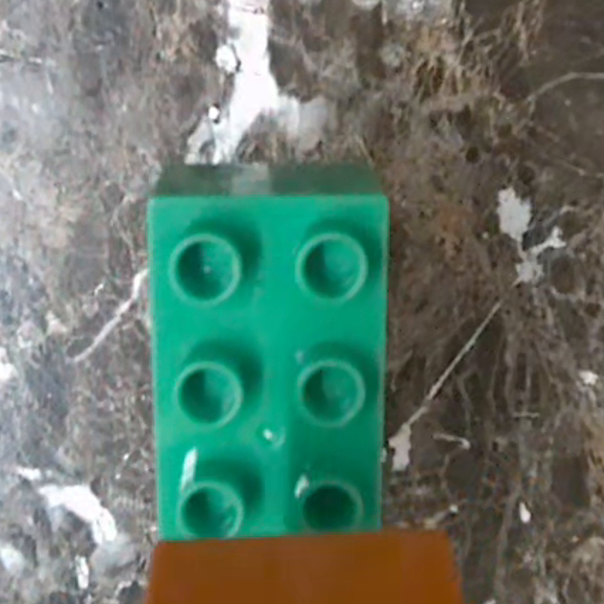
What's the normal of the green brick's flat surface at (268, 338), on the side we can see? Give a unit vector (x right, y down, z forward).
(0.01, 0.30, -0.95)
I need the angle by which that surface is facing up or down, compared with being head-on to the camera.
19° down.
